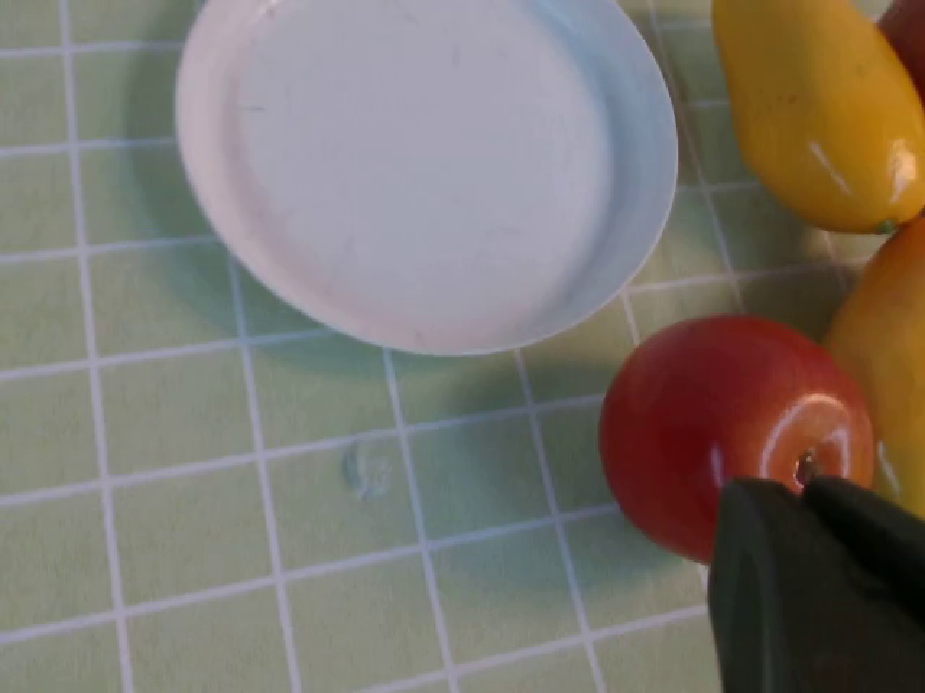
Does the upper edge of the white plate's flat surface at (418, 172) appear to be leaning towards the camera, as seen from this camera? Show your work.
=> Normal (right, down, forward): (0.19, -0.34, -0.92)
Result: nope
